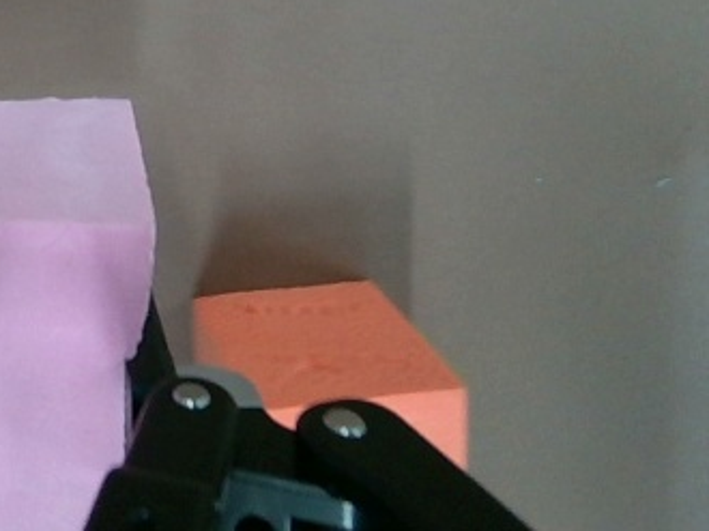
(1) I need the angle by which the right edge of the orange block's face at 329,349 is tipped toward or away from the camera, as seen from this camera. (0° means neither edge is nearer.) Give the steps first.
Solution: Normal (right, down, forward): (0.01, -0.89, -0.45)
Result: Away by 2°.
